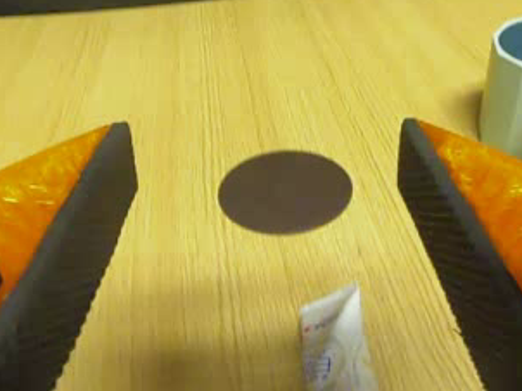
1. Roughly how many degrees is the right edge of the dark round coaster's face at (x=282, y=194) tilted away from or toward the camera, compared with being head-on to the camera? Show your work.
Normal (right, down, forward): (-0.09, -0.61, -0.79)
Result: 5 deg toward
